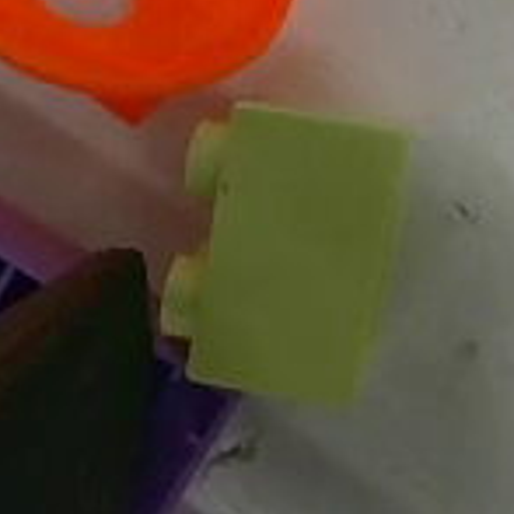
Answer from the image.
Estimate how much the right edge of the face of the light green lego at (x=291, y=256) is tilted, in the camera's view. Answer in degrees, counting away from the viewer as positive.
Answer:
-9
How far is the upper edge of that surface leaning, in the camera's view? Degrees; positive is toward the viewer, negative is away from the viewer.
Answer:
7
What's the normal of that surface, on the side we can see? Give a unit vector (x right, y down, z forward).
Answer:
[-0.18, 0.12, -0.98]
